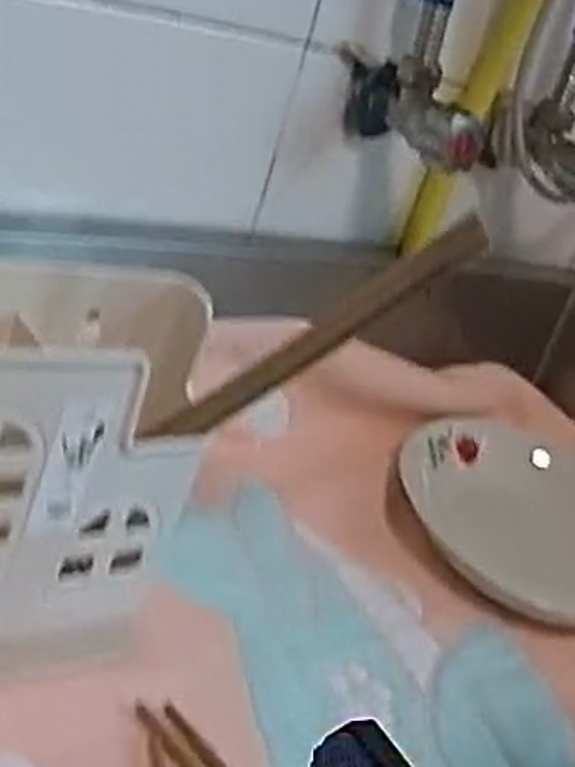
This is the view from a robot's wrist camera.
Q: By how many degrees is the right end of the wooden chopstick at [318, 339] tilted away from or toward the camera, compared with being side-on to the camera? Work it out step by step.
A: Ends: right [483, 224]; left [150, 451]
Axis, left to right (right, down, forward): (0.82, -0.53, -0.22)
Result: Toward the camera by 11°
